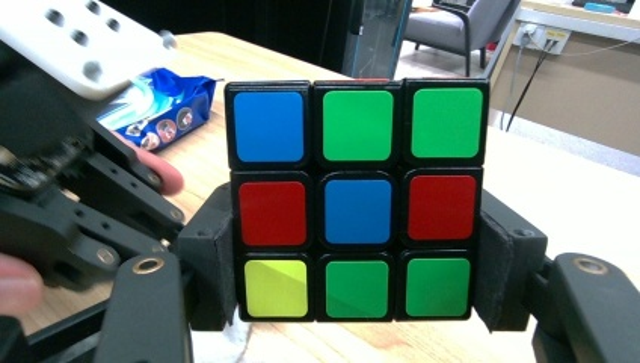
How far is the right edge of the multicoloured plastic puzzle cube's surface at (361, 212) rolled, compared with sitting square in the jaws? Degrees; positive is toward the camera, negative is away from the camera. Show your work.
Normal (right, down, forward): x=-0.01, y=0.19, z=-0.98
Line between the fingertips: x=1.00, y=0.01, z=0.01
Result: 1
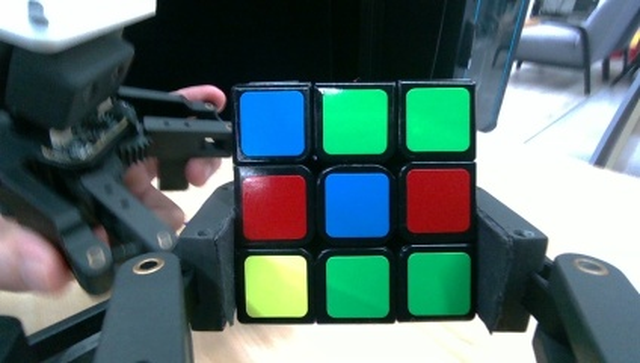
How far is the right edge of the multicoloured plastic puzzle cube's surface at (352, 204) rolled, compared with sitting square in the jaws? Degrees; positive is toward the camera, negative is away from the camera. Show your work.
Normal (right, down, forward): x=0.00, y=0.08, z=-1.00
Line between the fingertips: x=1.00, y=0.01, z=0.01
Result: 0
